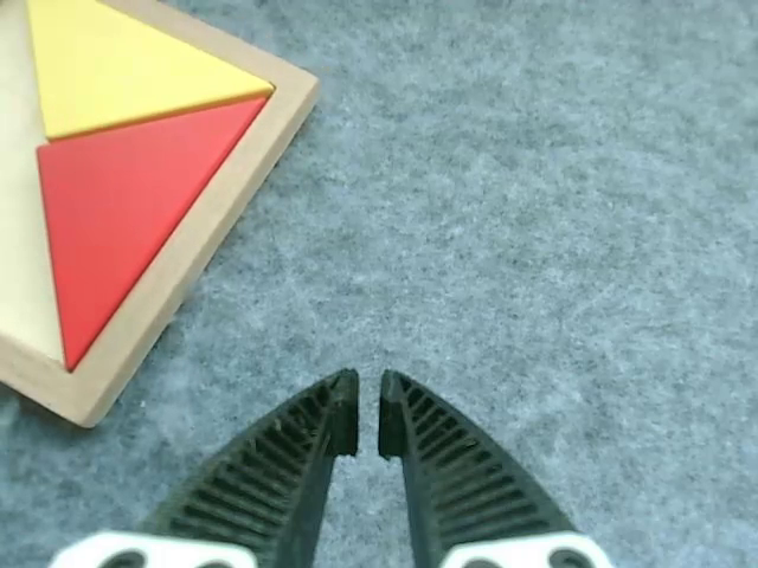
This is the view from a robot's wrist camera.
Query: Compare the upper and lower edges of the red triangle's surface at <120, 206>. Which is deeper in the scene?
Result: Upper.
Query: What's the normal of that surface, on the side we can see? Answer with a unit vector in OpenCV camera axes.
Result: x=0.05, y=-0.30, z=-0.95
